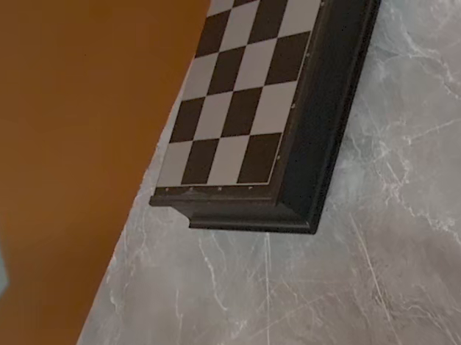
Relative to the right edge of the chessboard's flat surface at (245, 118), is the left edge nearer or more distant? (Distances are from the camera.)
More distant.
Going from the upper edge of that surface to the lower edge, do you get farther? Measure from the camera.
No.
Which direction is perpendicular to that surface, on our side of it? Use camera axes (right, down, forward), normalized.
x=-0.74, y=-0.47, z=-0.49
